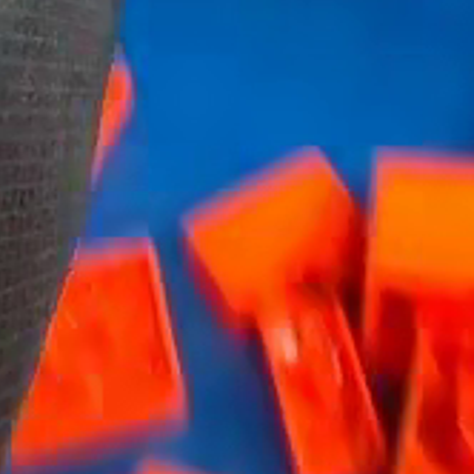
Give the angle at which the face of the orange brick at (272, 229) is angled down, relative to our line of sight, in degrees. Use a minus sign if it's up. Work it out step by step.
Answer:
Normal (right, down, forward): [-0.02, -0.50, -0.87]
Result: -30
